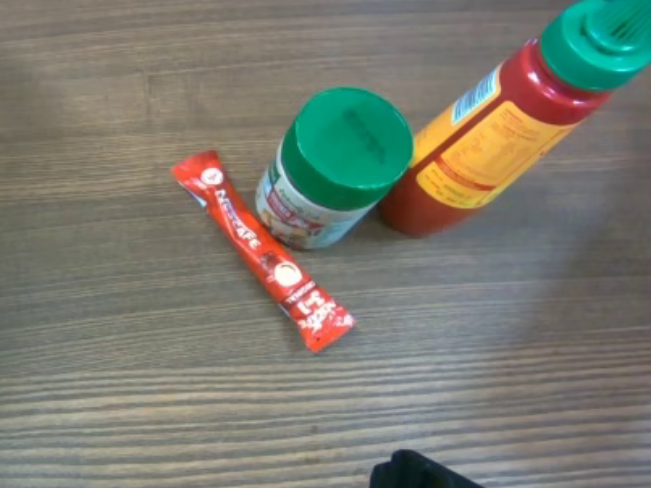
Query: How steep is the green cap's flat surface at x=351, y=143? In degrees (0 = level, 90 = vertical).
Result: 4 deg
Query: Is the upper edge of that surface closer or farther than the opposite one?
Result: farther
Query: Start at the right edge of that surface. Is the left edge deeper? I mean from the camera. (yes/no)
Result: no
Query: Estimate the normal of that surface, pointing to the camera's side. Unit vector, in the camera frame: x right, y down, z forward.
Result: x=0.31, y=-0.35, z=-0.88
